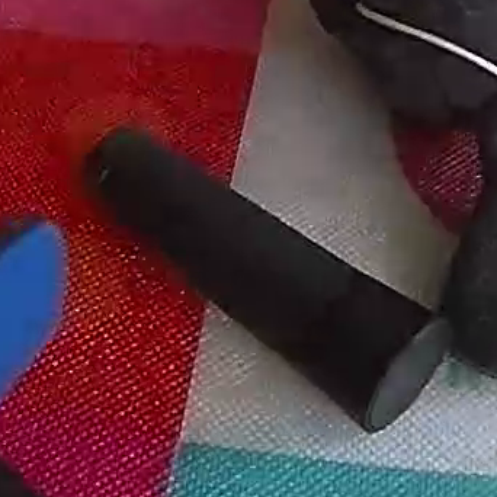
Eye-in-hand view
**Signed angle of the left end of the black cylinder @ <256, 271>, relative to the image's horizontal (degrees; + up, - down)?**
38

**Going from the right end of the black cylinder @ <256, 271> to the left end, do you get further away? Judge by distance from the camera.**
Yep

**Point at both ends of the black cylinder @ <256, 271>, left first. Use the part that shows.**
<96, 143> and <421, 393>

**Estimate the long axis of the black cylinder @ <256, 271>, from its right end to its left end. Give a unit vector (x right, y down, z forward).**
[-0.67, -0.51, 0.54]

